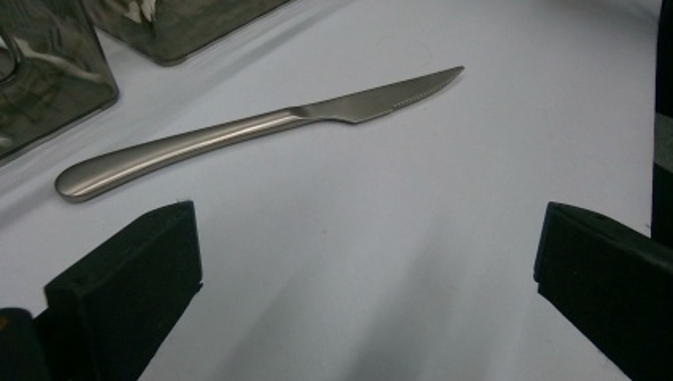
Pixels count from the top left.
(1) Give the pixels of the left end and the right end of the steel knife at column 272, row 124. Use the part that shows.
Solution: column 51, row 180 and column 464, row 77
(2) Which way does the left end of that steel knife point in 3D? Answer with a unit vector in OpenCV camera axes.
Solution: x=-0.88, y=0.31, z=-0.37
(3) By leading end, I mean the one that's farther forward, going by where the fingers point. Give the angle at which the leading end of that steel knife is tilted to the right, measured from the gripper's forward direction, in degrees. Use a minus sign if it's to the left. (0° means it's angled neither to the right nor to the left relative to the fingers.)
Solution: 63
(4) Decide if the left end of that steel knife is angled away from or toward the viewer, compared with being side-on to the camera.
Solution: toward
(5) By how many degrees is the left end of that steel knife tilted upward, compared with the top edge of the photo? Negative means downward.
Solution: -14
